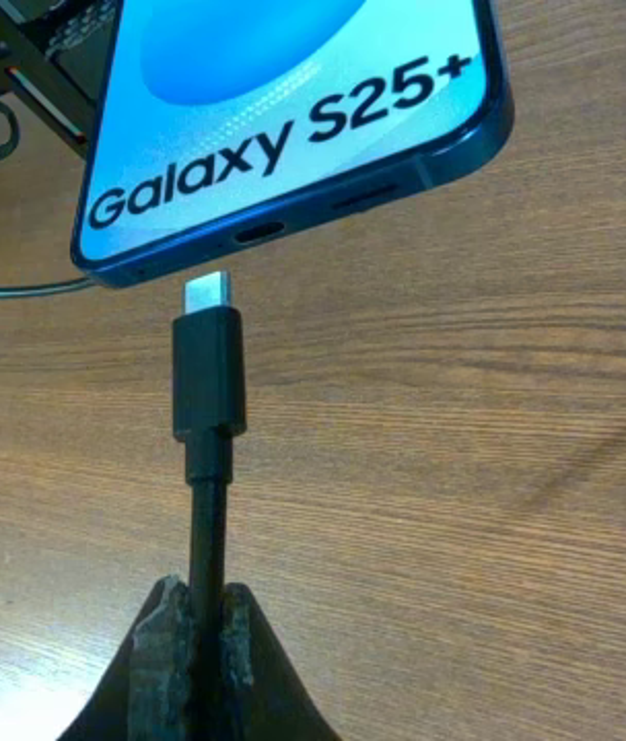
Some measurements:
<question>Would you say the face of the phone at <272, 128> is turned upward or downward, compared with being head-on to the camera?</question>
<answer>upward</answer>
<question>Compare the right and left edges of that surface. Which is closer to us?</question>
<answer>the right edge</answer>
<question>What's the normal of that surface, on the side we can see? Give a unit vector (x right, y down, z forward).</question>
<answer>(-0.41, -0.36, -0.84)</answer>
